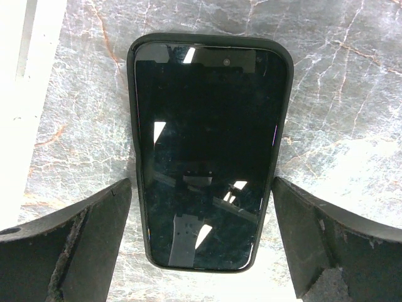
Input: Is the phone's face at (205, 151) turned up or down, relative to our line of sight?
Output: Down.
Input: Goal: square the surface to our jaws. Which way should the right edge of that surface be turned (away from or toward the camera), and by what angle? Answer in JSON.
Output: {"turn": "none", "degrees": 0}
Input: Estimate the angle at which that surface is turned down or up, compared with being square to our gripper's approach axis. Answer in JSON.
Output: {"direction": "up", "degrees": 25}
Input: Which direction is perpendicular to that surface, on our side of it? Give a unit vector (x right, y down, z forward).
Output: [-0.02, 0.43, -0.90]
